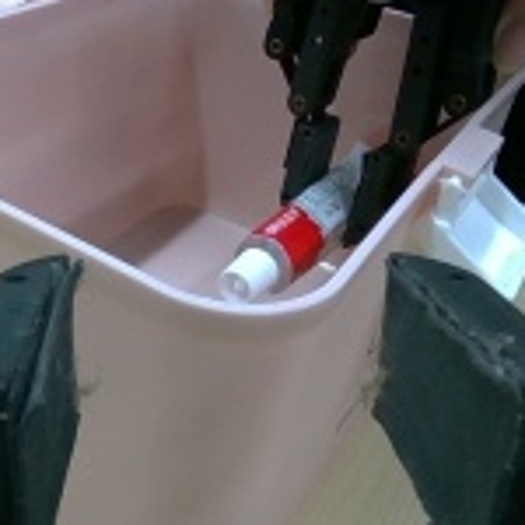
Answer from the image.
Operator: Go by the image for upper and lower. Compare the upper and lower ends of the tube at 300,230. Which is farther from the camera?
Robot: Upper
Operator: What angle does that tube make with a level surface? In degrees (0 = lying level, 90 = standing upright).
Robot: 2°
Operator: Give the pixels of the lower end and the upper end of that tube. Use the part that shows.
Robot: 232,302 and 370,156
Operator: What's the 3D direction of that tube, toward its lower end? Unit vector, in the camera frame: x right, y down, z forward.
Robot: x=-0.45, y=0.47, z=-0.76
